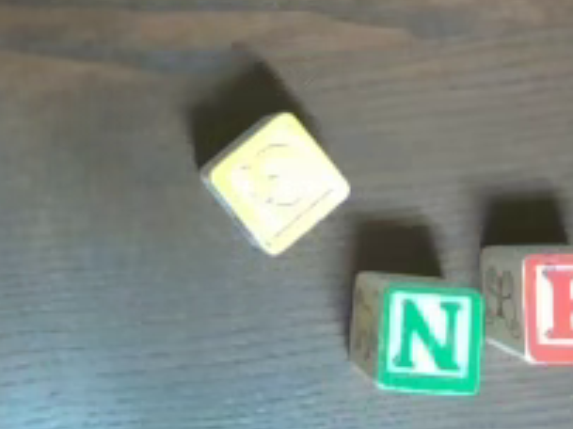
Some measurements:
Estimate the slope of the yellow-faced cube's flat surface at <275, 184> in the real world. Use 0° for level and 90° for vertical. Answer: 1°
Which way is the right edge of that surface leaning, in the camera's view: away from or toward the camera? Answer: away from the camera
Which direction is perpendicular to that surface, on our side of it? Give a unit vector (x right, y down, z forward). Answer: [0.19, 0.04, -0.98]
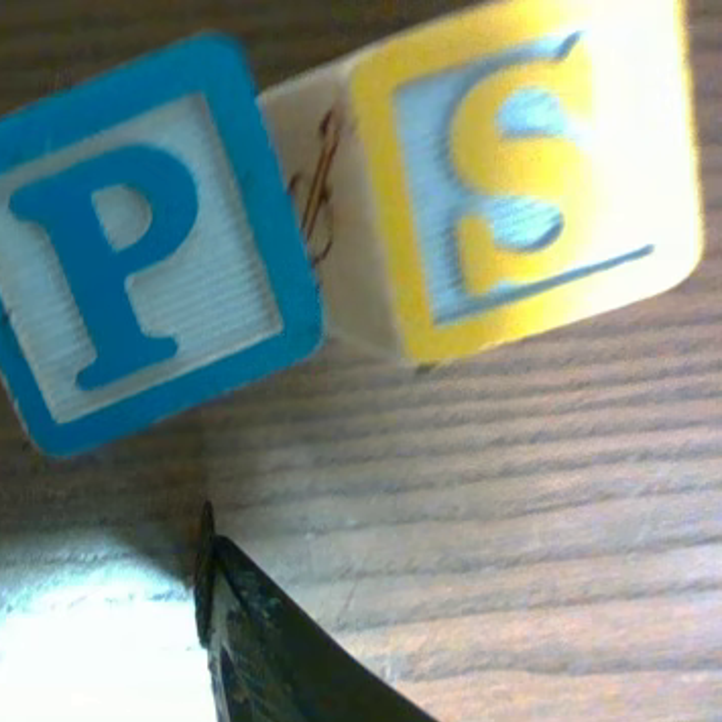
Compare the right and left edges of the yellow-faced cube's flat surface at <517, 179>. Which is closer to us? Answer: the left edge
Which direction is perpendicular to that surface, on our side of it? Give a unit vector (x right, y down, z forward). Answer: [0.45, 0.22, -0.86]
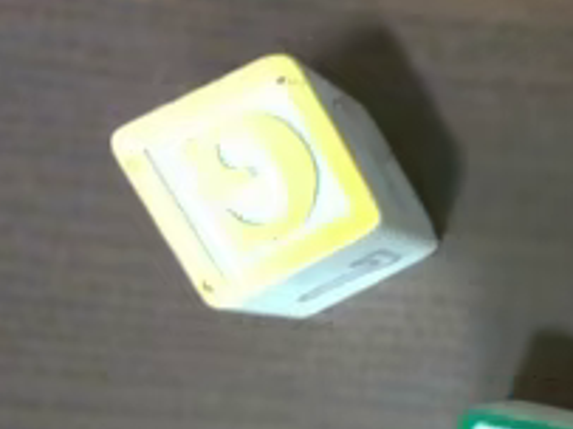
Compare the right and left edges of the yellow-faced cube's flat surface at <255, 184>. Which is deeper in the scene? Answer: the left edge
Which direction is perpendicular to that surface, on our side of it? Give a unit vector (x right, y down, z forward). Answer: [-0.40, -0.14, -0.91]
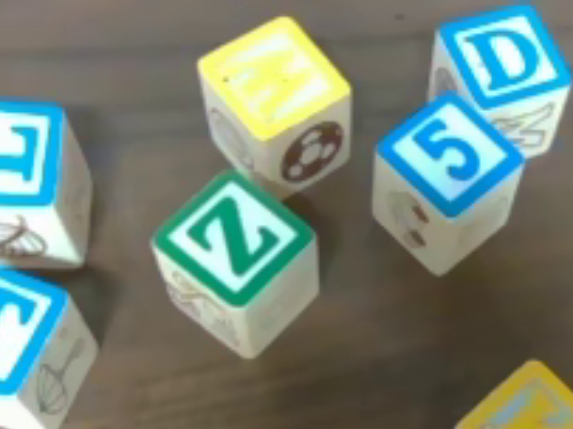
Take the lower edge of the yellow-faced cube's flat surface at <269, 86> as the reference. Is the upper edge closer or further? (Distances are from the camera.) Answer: further
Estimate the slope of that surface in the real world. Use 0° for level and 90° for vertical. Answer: 1°
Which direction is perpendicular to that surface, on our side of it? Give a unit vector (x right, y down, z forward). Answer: [-0.03, -0.52, -0.85]
